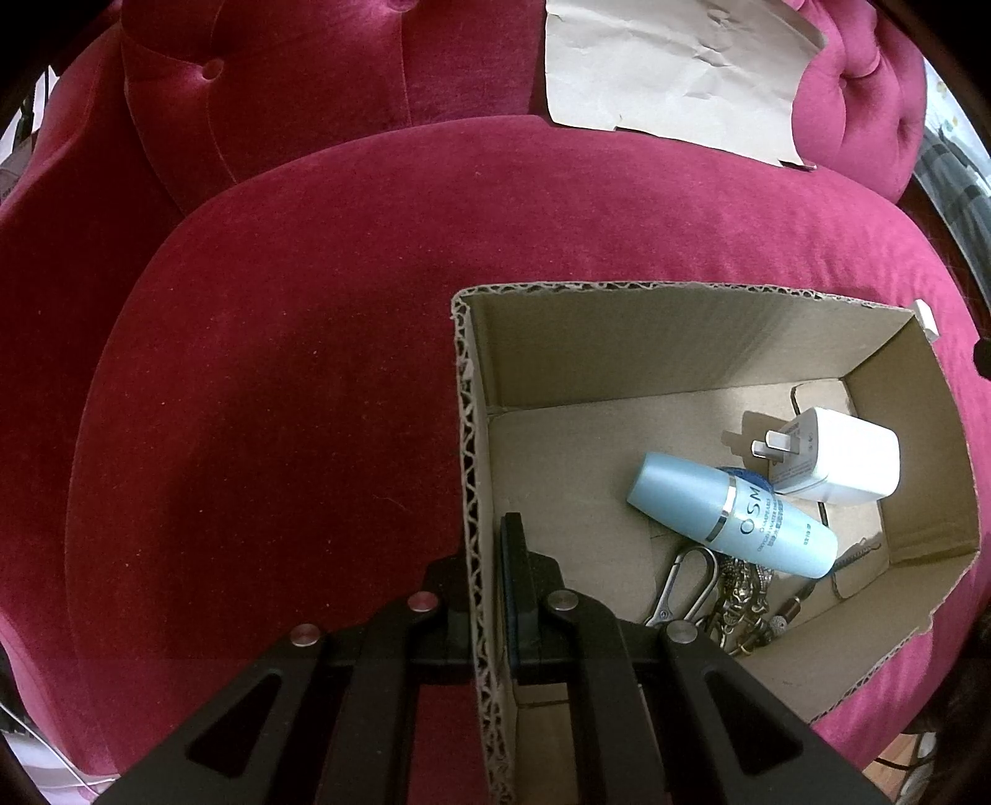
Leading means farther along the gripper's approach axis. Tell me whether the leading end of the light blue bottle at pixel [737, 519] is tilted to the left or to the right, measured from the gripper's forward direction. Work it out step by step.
Ends: left [637, 474]; right [833, 563]
Axis, right to left (right, down, forward): (-0.88, -0.37, 0.30)
Fingers: (-0.03, -0.20, 0.98)
Result: to the left

